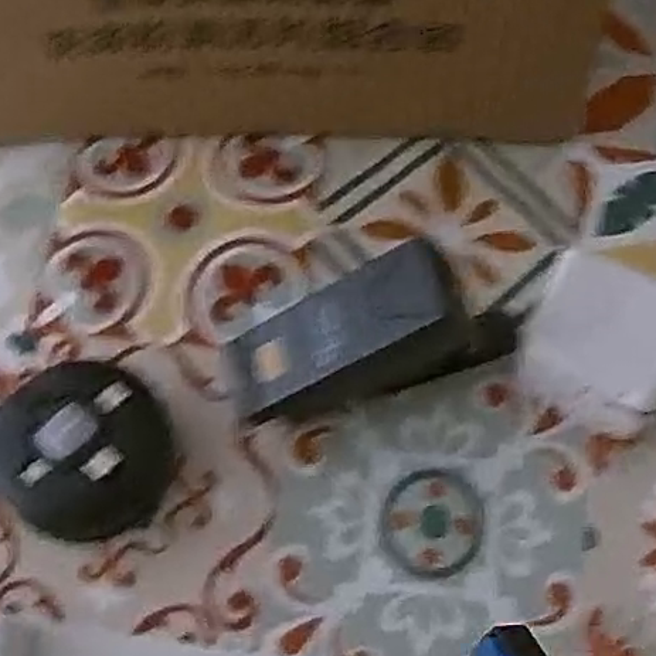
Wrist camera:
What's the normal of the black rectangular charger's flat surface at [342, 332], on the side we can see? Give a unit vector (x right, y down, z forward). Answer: (-0.55, -0.26, -0.79)
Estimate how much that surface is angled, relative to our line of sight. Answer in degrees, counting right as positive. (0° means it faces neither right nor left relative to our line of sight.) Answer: -34
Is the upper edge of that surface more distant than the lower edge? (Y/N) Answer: Y
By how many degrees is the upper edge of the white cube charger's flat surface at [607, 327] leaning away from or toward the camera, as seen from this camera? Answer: 31° away from the camera
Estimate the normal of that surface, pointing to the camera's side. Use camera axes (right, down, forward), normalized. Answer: (-0.09, -0.50, -0.86)
